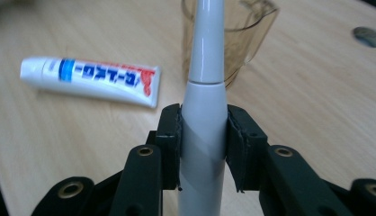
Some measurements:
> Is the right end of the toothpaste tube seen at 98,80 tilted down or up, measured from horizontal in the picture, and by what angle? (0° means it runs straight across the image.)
8° down
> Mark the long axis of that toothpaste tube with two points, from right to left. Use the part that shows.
158,88 and 20,69
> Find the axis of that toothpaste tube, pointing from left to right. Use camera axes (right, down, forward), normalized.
x=0.98, y=0.13, z=0.14
